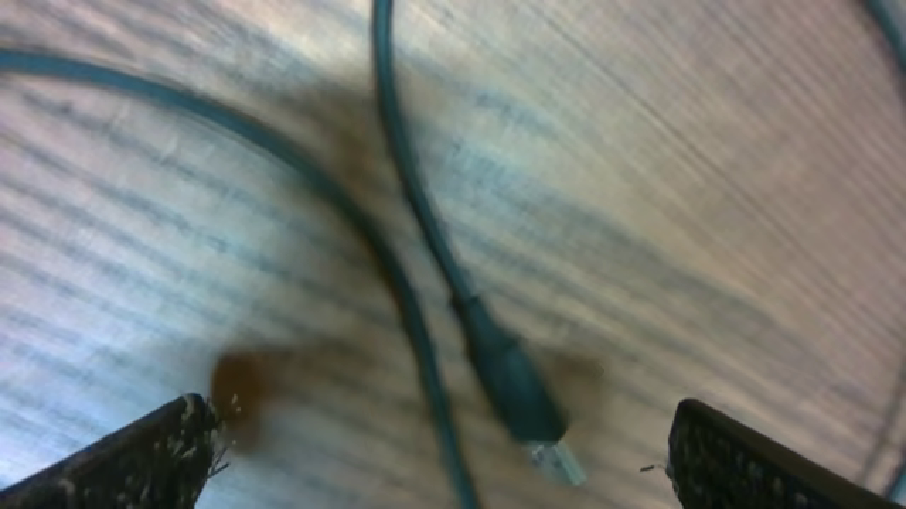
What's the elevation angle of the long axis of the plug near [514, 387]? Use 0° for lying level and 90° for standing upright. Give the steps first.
Ends: upper [464, 299]; lower [571, 488]
Axis, lower to upper (right, down, forward): [-0.47, -0.85, -0.22]
Up: [0.20, 0.14, -0.97]
Result: 0°
